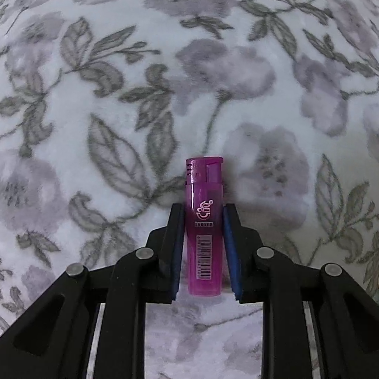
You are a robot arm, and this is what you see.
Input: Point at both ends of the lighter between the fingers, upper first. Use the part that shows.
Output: (203, 156) and (204, 296)
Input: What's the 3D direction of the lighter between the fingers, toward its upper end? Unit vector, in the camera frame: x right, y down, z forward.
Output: (-0.01, -1.00, -0.08)
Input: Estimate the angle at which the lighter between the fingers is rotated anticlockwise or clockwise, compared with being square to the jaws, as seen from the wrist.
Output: 1 degree anticlockwise
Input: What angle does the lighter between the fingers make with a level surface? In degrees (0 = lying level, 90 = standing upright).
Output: 4 degrees
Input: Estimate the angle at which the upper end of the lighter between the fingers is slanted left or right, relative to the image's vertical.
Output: 0 degrees
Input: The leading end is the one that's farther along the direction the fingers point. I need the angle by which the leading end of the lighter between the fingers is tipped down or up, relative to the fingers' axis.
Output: 70 degrees up
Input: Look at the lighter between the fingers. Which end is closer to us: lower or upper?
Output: the upper end
